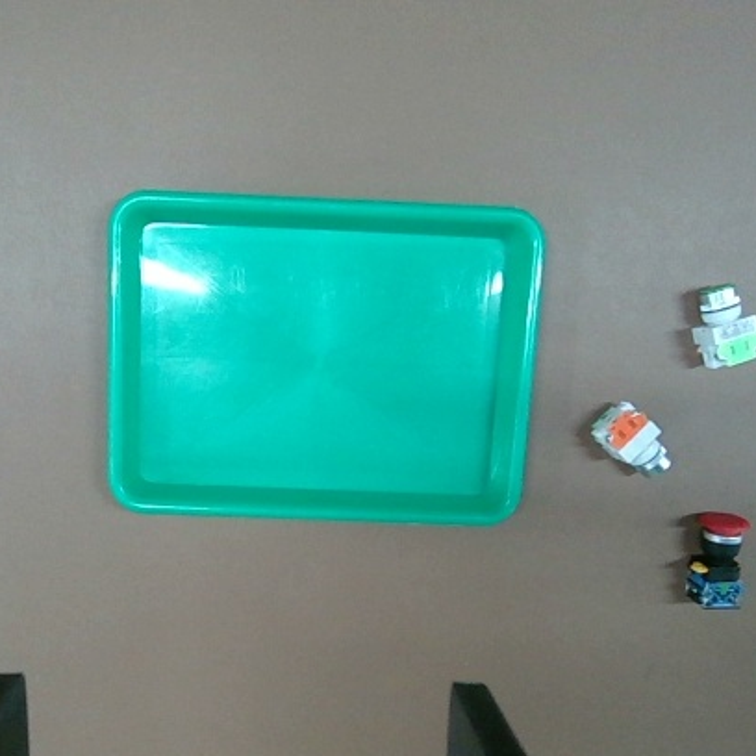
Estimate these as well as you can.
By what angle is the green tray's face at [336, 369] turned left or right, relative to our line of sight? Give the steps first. Normal (right, down, forward): x=0.14, y=0.08, z=-0.99
Result: right by 5°
